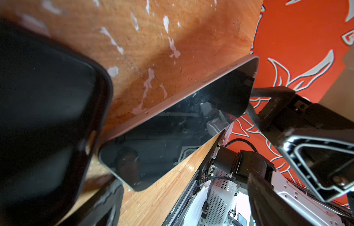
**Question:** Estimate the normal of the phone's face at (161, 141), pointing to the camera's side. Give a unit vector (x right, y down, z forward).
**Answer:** (0.52, 0.46, -0.72)

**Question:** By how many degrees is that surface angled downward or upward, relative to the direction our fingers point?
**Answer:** Downward by 5°

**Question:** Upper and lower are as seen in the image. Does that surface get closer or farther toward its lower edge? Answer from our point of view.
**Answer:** Farther

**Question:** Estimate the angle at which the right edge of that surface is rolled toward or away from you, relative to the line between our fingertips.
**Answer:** Away from me by 33°

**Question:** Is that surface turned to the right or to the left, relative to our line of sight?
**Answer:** To the right

